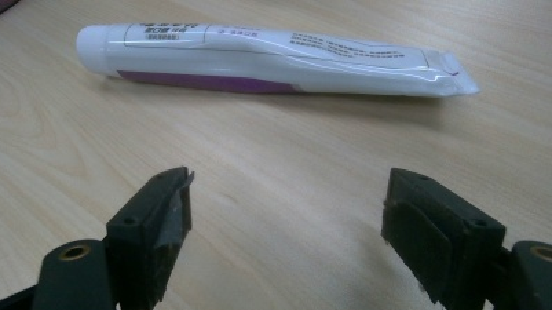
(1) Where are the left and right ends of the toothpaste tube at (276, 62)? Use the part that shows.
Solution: (78, 50) and (482, 77)
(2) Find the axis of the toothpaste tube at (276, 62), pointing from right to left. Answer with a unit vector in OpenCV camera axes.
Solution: x=-0.99, y=-0.12, z=0.13
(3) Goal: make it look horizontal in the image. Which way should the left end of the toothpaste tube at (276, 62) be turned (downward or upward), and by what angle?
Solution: Turn it 4 deg down
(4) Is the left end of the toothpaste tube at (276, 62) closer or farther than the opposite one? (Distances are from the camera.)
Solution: Farther
